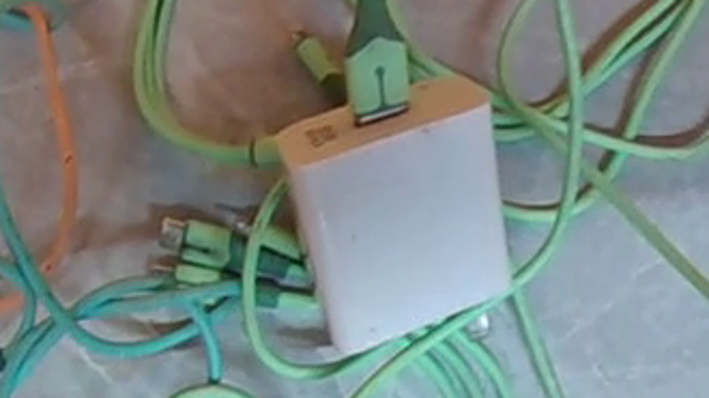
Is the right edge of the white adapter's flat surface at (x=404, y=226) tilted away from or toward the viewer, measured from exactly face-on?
away

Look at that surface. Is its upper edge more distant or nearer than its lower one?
nearer

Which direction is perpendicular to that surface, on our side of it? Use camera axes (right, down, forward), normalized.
[0.28, 0.28, -0.92]

